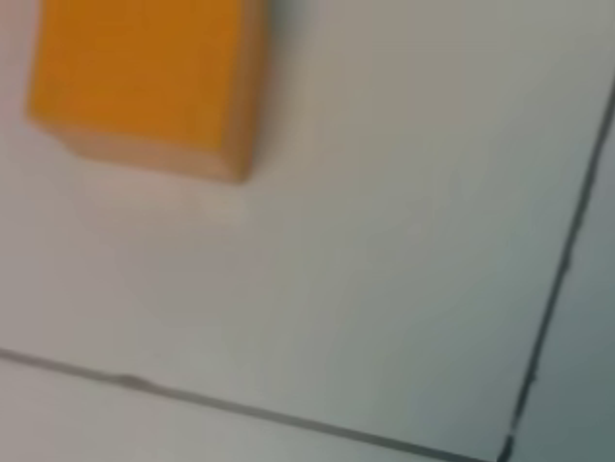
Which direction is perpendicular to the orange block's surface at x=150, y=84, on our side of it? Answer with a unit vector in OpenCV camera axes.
(-0.11, -0.09, -0.99)

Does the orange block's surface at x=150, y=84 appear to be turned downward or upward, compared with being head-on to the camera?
Upward

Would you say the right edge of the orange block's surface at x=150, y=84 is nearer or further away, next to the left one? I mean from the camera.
Nearer

